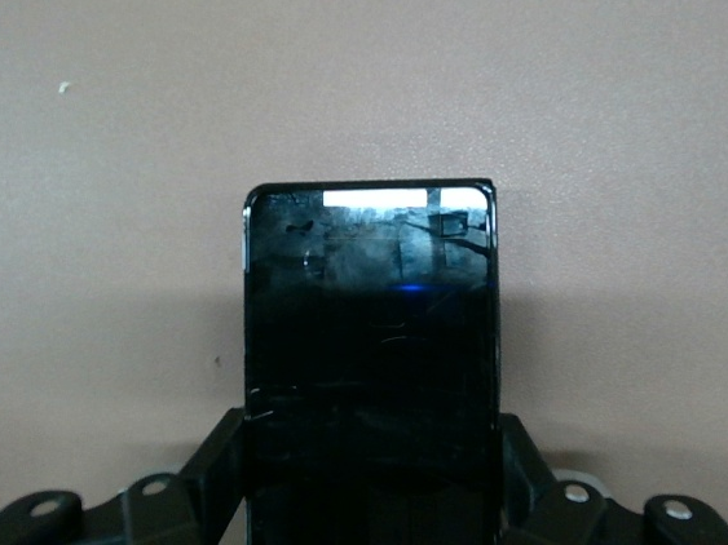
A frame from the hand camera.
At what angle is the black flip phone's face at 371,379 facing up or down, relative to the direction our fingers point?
Up by 5°
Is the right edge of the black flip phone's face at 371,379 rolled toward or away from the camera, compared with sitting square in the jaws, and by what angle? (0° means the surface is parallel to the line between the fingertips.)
Toward by 4°
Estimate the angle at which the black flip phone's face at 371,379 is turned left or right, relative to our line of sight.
Left by 8°
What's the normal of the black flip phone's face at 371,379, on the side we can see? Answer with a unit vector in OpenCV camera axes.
(-0.15, 0.07, -0.99)
